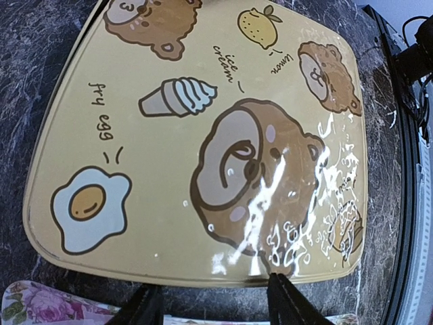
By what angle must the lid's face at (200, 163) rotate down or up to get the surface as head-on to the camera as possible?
turn it 14 degrees down
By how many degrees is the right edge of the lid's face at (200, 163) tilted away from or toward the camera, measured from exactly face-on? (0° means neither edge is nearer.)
18 degrees away
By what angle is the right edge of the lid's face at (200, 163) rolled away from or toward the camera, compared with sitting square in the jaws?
21 degrees away
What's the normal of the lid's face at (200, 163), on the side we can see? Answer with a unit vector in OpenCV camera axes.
(0.36, -0.23, -0.90)
